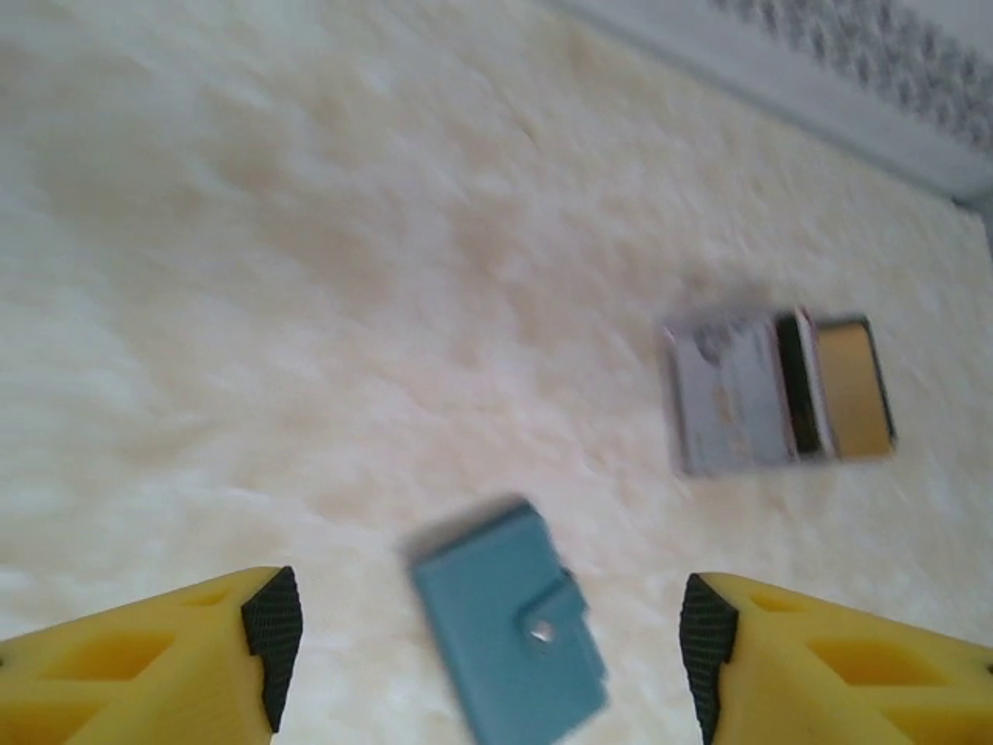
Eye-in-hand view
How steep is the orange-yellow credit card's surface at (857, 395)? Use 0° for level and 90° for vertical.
46°.

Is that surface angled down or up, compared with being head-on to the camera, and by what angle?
12° up.

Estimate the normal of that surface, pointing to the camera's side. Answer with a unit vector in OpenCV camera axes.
[-0.32, -0.24, -0.91]

